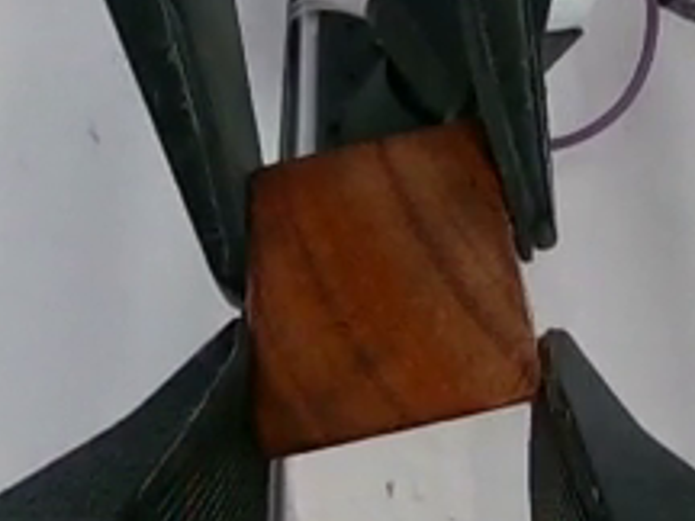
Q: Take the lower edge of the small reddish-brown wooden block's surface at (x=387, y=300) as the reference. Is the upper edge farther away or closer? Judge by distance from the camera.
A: Farther away
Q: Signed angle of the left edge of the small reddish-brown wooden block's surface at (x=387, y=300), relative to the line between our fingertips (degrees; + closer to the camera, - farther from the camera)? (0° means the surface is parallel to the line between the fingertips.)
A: -8
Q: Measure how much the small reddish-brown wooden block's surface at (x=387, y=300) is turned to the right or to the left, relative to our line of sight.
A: 12° to the left
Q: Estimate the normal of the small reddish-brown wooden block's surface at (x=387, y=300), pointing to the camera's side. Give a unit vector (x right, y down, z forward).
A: [-0.19, -0.65, -0.73]
